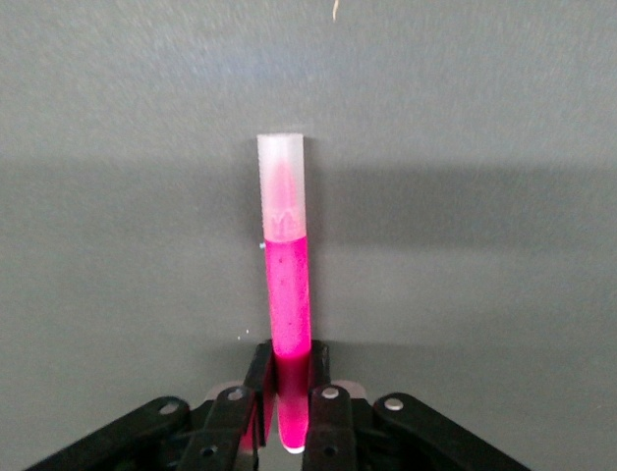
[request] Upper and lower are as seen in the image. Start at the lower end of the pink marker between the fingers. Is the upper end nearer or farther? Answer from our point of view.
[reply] nearer
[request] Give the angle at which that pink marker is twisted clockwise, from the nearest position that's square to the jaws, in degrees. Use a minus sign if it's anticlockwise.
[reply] 0
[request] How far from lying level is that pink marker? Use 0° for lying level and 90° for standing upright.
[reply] 1°
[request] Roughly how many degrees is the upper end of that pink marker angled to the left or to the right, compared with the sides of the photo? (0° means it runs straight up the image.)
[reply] left by 2°
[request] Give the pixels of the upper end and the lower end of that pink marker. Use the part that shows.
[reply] (281, 134) and (295, 453)
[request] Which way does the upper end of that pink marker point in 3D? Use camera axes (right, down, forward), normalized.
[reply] x=-0.02, y=-0.96, z=-0.28
